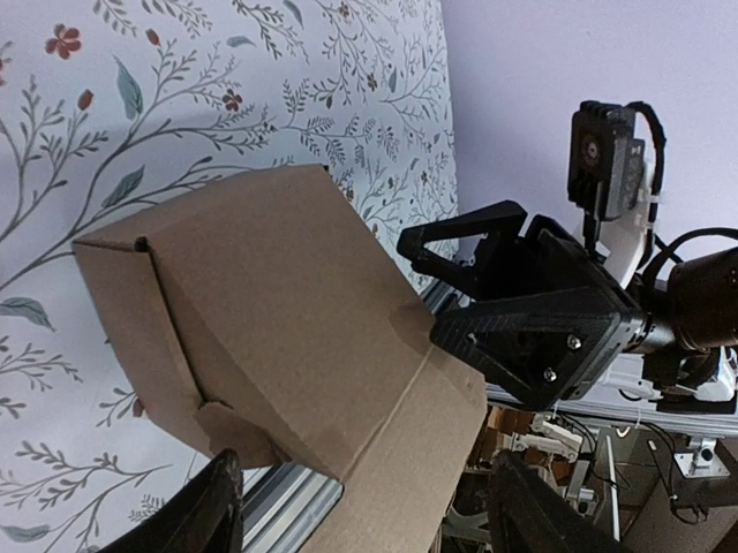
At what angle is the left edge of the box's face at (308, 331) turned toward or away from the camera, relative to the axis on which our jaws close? 42° toward the camera
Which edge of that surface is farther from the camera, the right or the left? the right edge
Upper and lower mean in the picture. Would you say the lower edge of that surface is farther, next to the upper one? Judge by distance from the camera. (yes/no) no
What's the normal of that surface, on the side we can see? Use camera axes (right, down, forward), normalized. (0.67, -0.42, -0.61)
